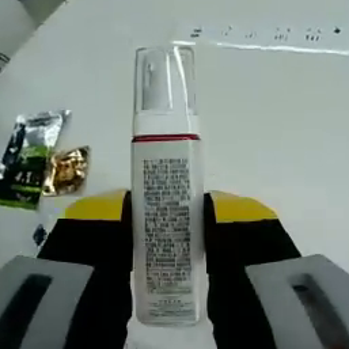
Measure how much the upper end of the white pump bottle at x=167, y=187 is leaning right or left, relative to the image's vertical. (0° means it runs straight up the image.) 1 degree left
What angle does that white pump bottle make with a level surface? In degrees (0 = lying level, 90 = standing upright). 26 degrees
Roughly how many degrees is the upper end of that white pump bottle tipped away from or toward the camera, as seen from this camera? 5 degrees toward
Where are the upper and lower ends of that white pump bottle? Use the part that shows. x=165, y=45 and x=169, y=326
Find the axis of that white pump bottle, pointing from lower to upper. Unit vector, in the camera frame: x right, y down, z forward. [-0.02, -1.00, -0.02]
